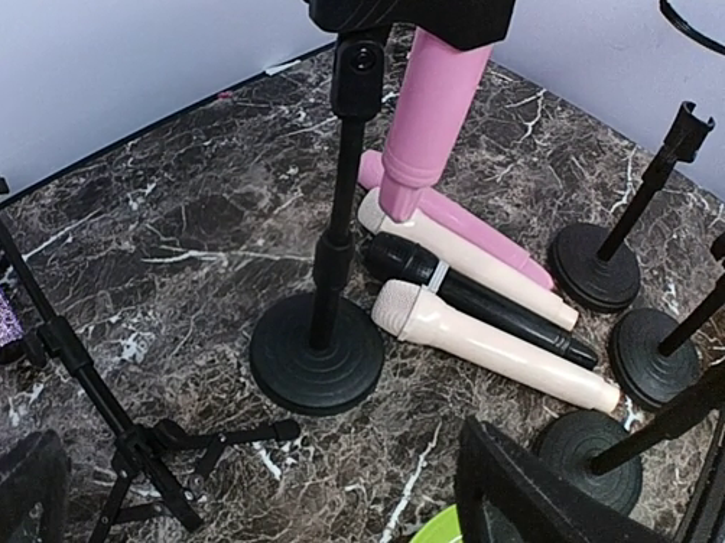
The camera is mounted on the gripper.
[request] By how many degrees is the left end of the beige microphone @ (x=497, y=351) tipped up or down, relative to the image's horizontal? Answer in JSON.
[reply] {"direction": "up", "degrees": 24}
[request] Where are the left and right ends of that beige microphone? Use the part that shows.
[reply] (x=378, y=296) and (x=617, y=404)
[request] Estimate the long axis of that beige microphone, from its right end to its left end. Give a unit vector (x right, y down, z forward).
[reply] [-0.91, -0.42, 0.02]
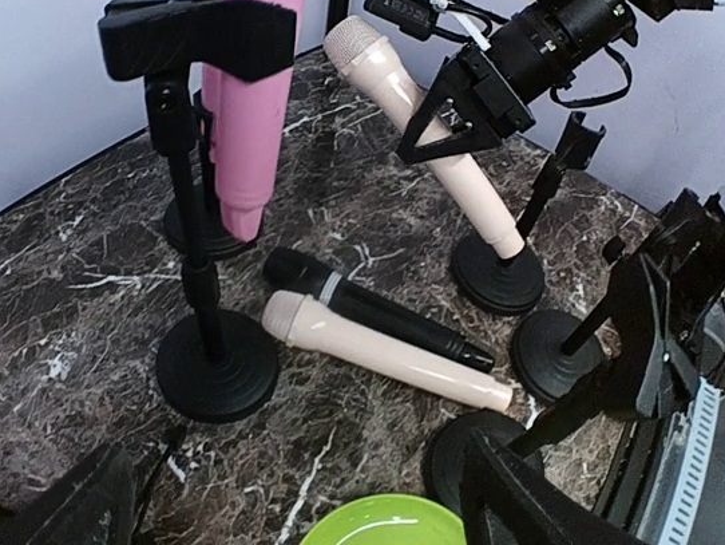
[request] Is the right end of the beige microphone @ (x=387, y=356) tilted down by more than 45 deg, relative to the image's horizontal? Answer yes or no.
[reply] No
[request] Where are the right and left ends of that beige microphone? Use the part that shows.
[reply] (x=510, y=402) and (x=266, y=306)
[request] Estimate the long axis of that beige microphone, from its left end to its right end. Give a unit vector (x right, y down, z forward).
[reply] [0.93, 0.38, 0.03]
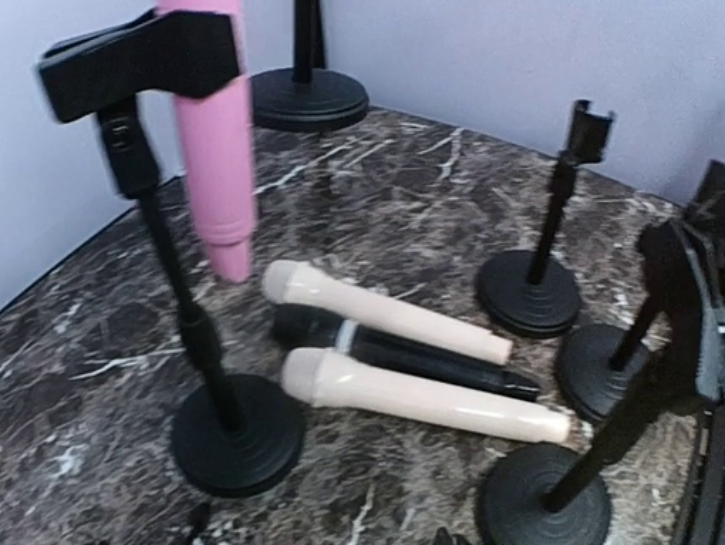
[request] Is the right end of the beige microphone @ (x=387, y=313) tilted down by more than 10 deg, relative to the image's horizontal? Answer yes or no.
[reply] Yes
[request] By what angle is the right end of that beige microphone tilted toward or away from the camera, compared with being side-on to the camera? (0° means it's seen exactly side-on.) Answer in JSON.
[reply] {"direction": "toward", "degrees": 7}
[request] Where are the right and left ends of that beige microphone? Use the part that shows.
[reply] (x=509, y=354) and (x=265, y=272)
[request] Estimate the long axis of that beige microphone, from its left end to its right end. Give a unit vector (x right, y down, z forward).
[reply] [0.94, 0.29, -0.18]
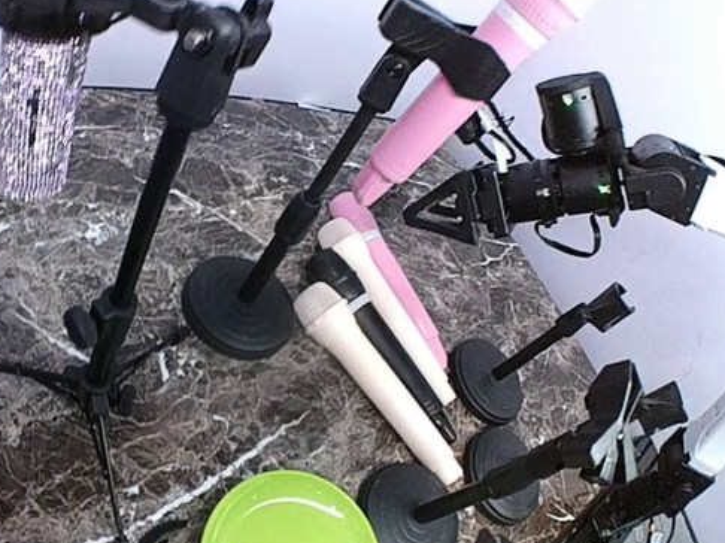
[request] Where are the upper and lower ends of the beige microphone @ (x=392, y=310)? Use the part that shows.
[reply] (x=332, y=219) and (x=450, y=402)
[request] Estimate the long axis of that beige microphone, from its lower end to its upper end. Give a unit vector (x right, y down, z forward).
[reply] [-0.54, -0.81, 0.21]
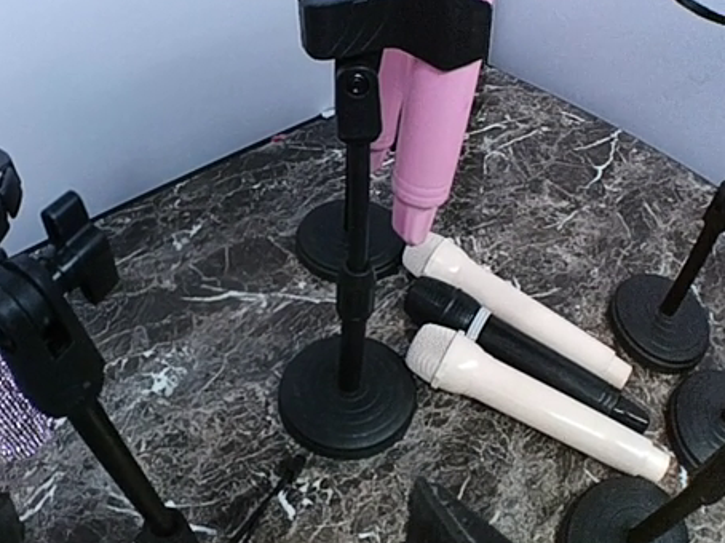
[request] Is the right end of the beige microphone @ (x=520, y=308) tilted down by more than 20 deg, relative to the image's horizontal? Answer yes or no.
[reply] Yes
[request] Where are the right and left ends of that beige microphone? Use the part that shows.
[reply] (x=627, y=379) and (x=410, y=241)
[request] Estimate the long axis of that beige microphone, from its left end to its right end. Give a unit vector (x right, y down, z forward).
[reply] [0.80, 0.51, -0.32]
